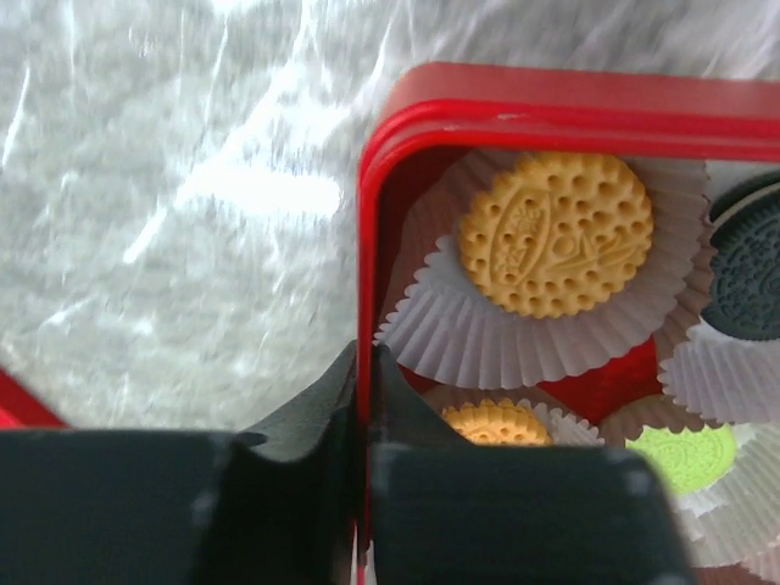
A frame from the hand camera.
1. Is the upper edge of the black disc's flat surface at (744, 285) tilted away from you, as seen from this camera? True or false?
False.
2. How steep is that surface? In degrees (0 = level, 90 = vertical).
1°.
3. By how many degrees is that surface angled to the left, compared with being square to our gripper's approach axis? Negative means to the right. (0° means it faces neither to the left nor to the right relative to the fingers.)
5
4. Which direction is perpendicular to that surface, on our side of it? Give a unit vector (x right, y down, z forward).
[-0.10, 0.52, -0.85]
